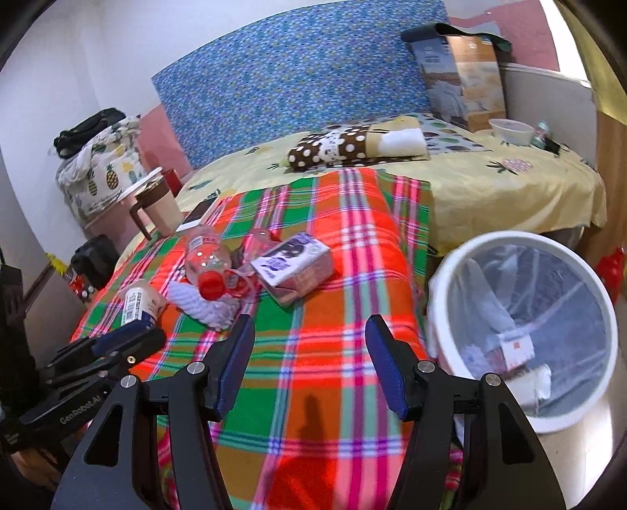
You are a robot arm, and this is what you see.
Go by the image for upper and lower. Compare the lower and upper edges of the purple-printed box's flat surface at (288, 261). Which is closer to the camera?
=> the lower edge
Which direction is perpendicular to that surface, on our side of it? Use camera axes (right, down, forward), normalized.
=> (-0.18, -0.71, -0.68)
